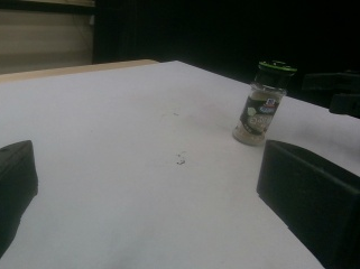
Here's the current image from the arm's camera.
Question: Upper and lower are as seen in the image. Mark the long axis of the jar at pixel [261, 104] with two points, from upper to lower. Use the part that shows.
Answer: [279, 61] and [244, 143]

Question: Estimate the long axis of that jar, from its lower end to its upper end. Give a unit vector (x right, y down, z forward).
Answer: (0.26, -0.89, -0.37)

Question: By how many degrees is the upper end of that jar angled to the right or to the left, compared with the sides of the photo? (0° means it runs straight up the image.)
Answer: Right by 23°.

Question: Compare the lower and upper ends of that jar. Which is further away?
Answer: Lower.

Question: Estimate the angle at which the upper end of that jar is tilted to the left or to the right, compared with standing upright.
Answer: Left by 1°.

